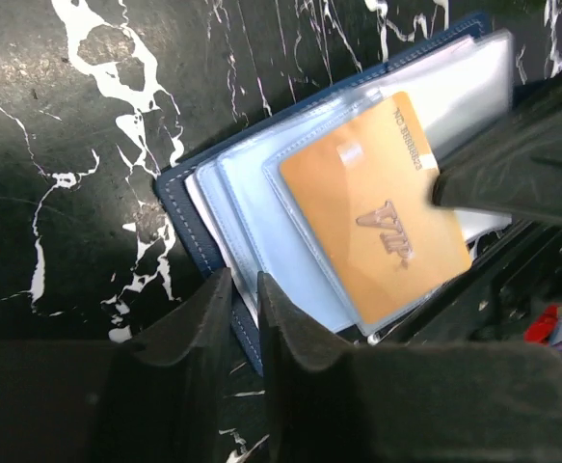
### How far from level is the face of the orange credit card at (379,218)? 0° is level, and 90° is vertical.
29°

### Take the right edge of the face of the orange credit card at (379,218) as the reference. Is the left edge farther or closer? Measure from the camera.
closer

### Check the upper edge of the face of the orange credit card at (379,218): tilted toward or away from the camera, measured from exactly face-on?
toward

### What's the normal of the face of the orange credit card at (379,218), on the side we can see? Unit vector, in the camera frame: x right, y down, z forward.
[0.15, 0.29, -0.94]

